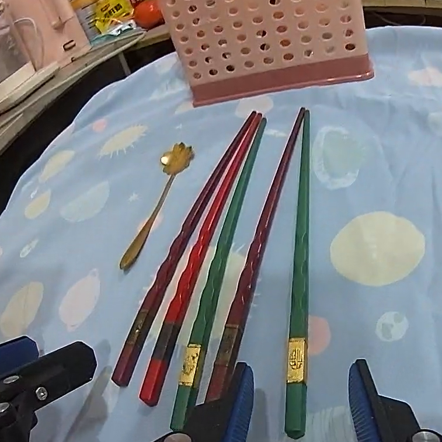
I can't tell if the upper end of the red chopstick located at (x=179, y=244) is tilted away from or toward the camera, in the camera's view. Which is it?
away
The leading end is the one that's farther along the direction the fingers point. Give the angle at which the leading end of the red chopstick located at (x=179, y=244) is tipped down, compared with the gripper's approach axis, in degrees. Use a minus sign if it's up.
-41
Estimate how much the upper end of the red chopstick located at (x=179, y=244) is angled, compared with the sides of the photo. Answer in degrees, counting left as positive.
-27
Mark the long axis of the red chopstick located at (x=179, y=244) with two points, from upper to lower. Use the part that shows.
(x=255, y=111) and (x=117, y=384)
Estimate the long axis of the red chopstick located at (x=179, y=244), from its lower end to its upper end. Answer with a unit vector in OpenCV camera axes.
x=0.33, y=-0.70, z=0.63
